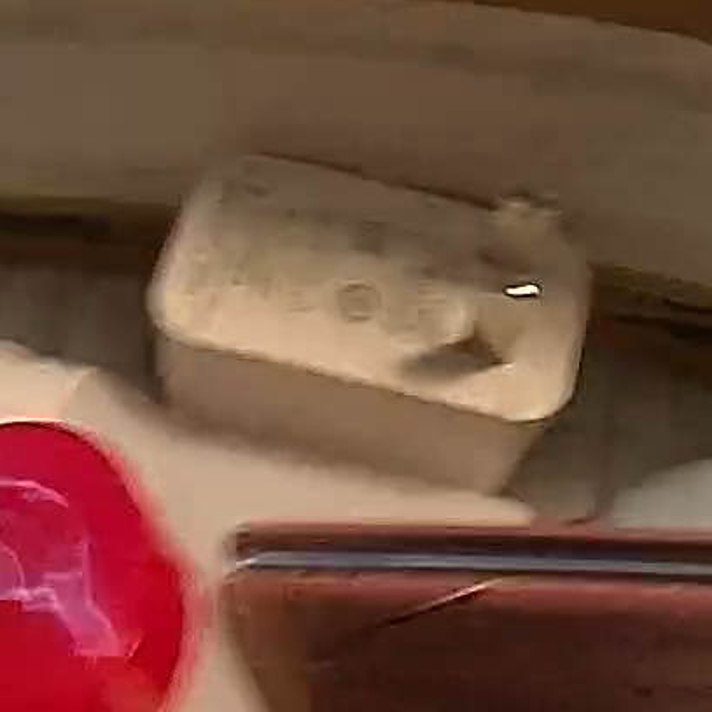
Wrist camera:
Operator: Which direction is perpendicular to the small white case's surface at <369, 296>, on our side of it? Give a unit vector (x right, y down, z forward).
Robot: x=0.07, y=-0.43, z=-0.90
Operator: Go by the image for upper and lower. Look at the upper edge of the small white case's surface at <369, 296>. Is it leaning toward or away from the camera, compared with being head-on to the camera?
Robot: Away from the camera
